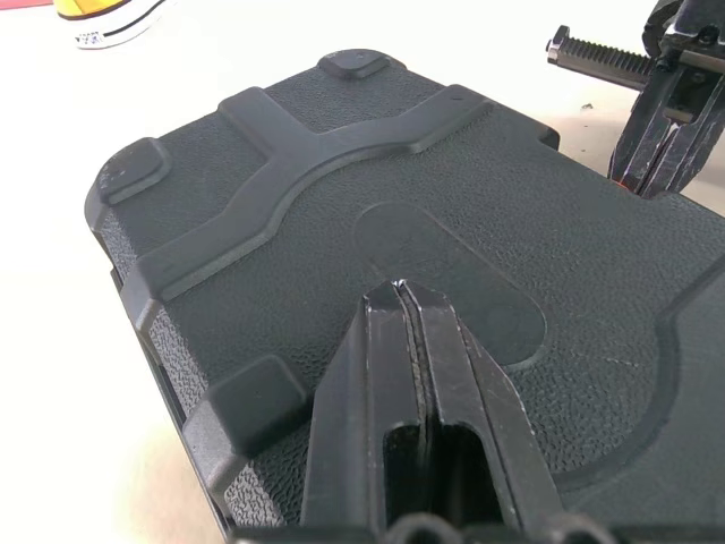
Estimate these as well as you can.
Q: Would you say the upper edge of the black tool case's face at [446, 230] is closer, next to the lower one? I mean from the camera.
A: No.
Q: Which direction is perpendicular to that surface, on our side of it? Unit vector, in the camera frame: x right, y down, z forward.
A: x=-0.07, y=-0.63, z=-0.78
